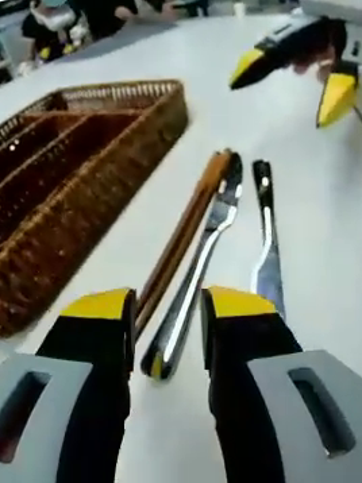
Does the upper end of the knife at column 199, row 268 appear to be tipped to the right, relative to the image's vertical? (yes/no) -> yes
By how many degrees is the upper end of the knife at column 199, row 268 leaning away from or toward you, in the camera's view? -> 40° away from me
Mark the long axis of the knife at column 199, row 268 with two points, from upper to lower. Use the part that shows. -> column 241, row 154 and column 148, row 376
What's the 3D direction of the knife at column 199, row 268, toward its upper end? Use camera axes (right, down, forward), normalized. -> (0.35, -0.73, 0.59)
